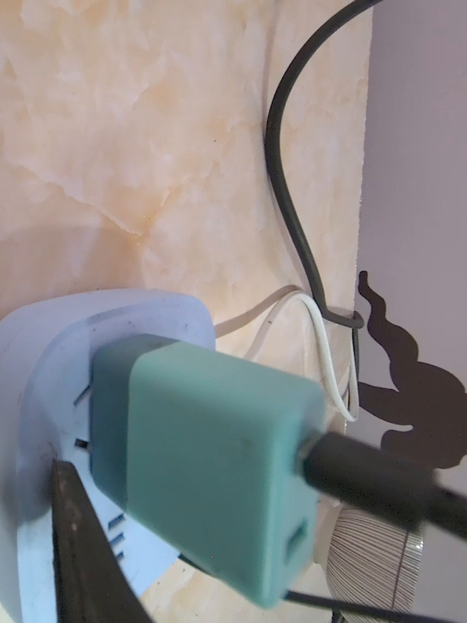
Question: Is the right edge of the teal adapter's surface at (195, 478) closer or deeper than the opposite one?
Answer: Closer.

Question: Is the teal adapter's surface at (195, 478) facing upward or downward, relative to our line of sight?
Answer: Down.

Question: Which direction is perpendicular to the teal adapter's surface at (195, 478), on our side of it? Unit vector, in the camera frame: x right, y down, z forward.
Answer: x=-0.36, y=0.12, z=-0.93

